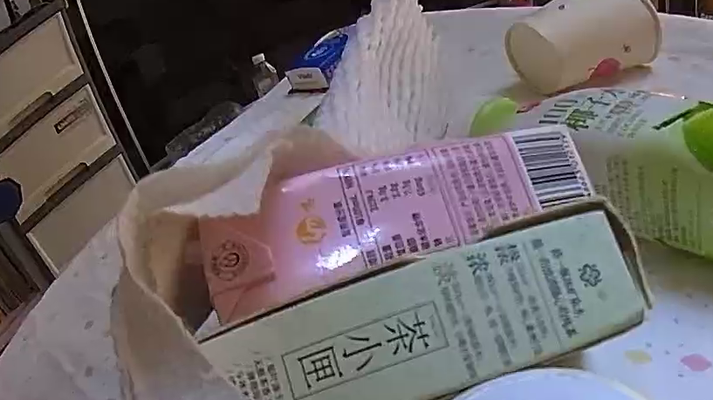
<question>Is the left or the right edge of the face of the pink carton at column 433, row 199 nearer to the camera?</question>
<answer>Left.</answer>
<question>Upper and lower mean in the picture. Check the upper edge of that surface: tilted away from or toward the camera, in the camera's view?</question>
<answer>Away.</answer>
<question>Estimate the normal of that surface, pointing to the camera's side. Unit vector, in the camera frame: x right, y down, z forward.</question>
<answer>[0.12, -0.48, -0.87]</answer>
